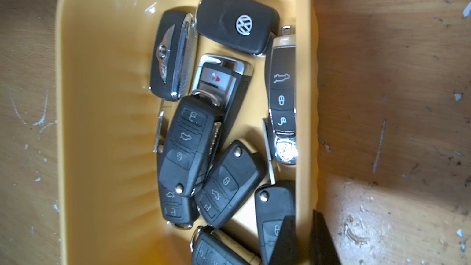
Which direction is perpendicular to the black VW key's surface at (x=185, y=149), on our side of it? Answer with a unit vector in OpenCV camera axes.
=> [-0.55, 0.15, -0.82]
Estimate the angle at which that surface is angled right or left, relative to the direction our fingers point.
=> 18 deg left
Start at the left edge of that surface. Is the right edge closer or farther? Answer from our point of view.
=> Closer
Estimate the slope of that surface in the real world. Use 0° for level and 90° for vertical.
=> 3 deg
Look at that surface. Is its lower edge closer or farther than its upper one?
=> Farther
